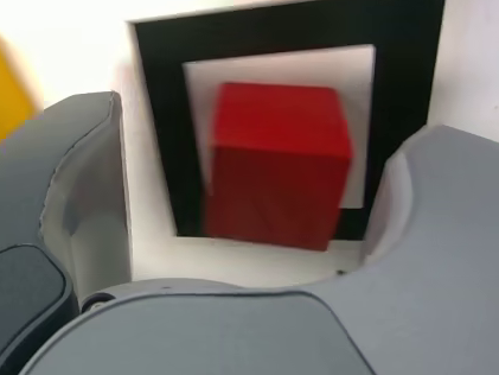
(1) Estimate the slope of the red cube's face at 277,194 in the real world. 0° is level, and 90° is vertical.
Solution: 1 deg.
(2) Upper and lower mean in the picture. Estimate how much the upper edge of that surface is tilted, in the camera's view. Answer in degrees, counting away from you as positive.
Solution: -40
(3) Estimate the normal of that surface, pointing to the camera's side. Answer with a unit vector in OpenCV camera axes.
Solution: [-0.03, 0.63, -0.78]
